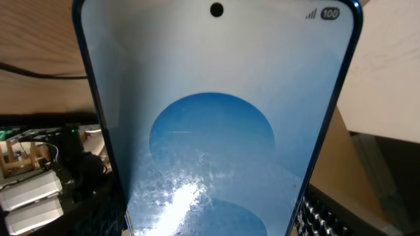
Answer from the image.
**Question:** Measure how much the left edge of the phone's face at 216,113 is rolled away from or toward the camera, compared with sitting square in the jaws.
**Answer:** 0 degrees

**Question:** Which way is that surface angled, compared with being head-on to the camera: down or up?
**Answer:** Down

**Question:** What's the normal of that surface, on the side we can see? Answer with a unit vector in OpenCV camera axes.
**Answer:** x=-0.02, y=0.43, z=-0.90

